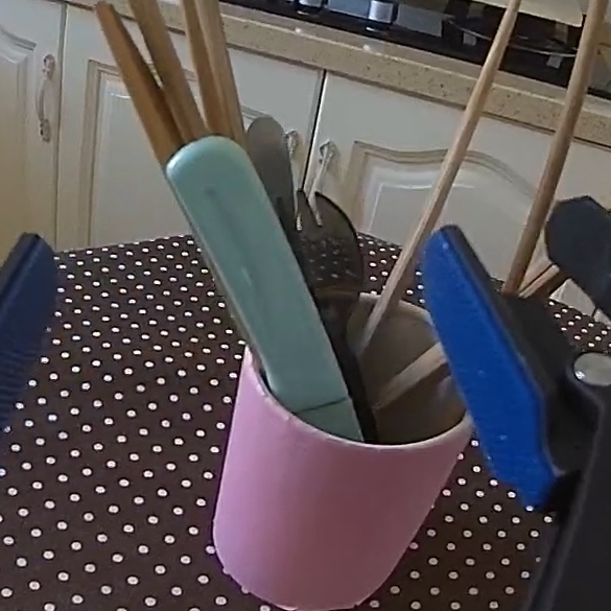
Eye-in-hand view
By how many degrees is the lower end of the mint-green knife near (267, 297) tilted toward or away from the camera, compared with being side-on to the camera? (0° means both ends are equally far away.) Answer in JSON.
{"direction": "away", "degrees": 29}
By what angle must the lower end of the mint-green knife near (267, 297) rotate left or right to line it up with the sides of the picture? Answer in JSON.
{"turn": "left", "degrees": 26}
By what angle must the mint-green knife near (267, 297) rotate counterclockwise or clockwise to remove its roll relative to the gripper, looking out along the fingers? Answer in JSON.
{"turn": "clockwise", "degrees": 24}
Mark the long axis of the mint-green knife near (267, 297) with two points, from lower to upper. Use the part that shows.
(342, 449) and (194, 142)
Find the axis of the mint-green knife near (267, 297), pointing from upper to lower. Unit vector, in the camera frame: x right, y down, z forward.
[0.36, 0.80, 0.48]
